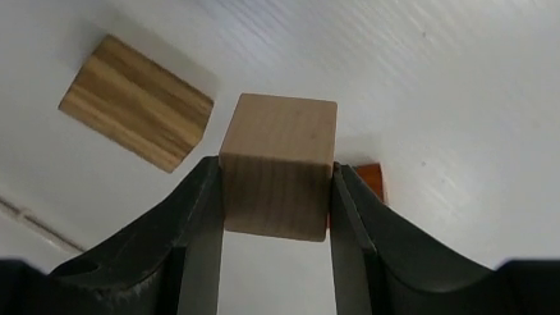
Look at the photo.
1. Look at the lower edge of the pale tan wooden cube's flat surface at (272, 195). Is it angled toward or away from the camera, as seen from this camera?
away
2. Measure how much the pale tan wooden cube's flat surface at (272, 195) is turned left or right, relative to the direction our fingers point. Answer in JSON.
{"direction": "left", "degrees": 8}
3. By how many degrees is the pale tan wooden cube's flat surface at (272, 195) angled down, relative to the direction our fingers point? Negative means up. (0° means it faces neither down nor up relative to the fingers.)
-21
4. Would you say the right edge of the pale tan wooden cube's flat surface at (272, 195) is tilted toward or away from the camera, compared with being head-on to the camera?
toward
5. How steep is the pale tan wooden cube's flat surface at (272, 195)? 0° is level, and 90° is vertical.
7 degrees
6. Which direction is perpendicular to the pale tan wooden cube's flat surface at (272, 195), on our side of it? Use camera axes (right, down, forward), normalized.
x=-0.13, y=0.57, z=-0.81
